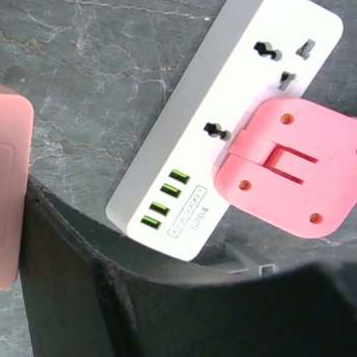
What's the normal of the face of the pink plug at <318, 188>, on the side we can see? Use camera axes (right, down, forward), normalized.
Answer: x=0.20, y=0.15, z=-0.97
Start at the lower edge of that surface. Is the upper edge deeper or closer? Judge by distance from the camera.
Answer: Closer.
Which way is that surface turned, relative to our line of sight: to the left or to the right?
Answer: To the right.
